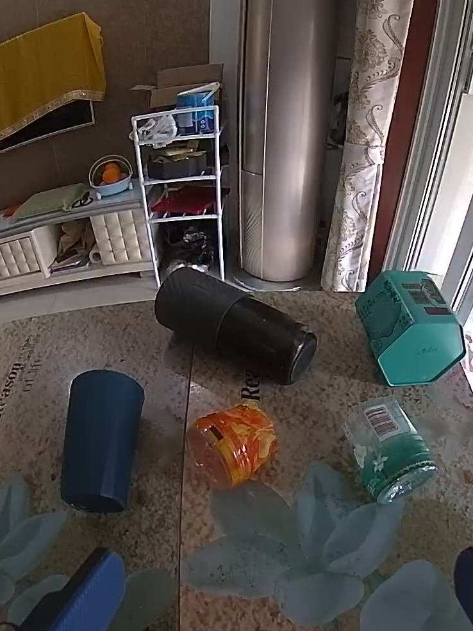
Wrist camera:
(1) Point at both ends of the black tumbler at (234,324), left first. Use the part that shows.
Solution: (159,288) and (309,364)
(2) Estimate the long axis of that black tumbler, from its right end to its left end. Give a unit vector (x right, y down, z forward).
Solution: x=-0.82, y=-0.42, z=0.40
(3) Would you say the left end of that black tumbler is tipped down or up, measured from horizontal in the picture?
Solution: up
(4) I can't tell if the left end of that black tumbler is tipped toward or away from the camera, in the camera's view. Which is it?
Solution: away
